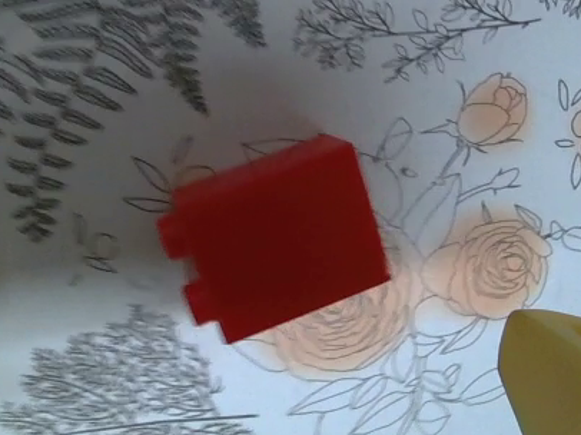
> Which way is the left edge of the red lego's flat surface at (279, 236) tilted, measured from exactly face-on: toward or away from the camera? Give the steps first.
Normal (right, down, forward): x=0.25, y=0.27, z=-0.93
Result: toward
